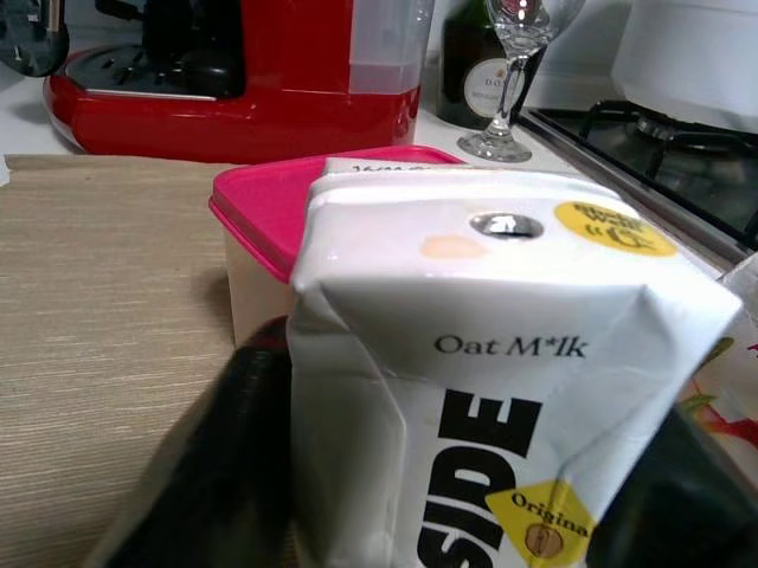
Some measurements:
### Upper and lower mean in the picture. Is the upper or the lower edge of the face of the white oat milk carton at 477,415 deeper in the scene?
lower

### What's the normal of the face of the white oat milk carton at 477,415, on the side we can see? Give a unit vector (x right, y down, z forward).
x=-0.11, y=0.36, z=-0.93

